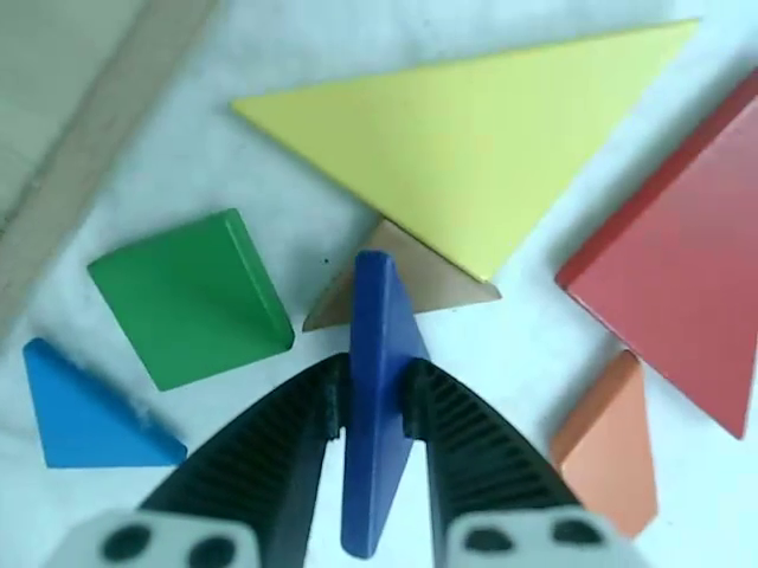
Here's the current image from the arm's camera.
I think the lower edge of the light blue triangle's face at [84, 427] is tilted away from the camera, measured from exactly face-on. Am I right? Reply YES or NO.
YES
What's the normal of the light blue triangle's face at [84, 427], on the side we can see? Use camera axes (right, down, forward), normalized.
[0.01, 0.38, -0.93]
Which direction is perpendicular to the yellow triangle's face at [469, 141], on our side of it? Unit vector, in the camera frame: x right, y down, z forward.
[0.06, 0.35, -0.94]
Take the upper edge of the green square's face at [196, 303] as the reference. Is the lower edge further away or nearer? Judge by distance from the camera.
Further away.
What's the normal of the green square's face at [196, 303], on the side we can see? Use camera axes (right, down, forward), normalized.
[0.04, 0.37, -0.93]
